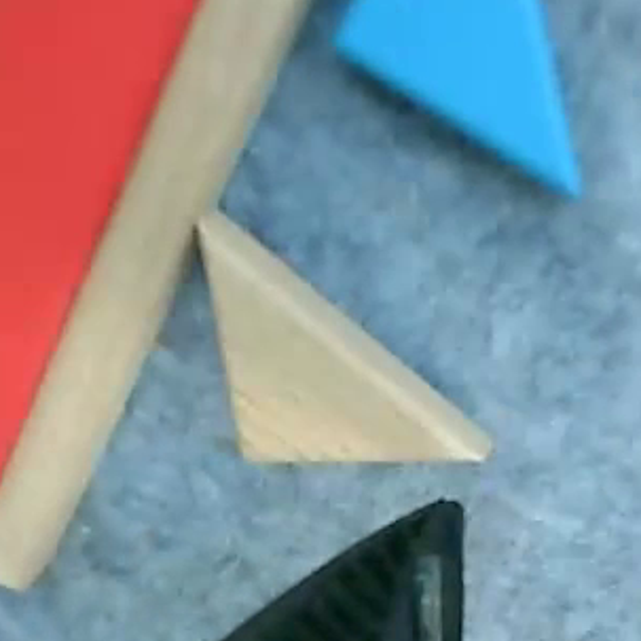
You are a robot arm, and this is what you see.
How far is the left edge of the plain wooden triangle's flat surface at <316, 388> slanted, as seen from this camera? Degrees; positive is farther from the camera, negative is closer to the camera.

14

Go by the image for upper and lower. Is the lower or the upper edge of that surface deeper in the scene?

the lower edge

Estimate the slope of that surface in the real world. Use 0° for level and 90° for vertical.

1°

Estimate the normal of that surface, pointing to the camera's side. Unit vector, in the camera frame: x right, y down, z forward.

(-0.21, 0.36, -0.91)

